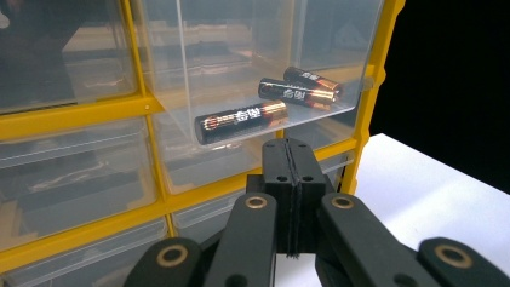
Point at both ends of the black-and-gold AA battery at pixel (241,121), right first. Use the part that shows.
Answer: (286,111) and (195,132)
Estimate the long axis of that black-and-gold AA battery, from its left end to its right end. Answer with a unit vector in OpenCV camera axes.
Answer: [0.84, -0.24, 0.49]
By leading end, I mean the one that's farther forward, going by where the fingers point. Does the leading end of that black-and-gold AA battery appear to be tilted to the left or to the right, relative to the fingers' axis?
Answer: to the right
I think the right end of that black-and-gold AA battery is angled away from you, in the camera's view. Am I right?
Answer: yes
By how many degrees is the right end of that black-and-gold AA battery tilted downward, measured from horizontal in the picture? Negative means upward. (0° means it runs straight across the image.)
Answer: -13
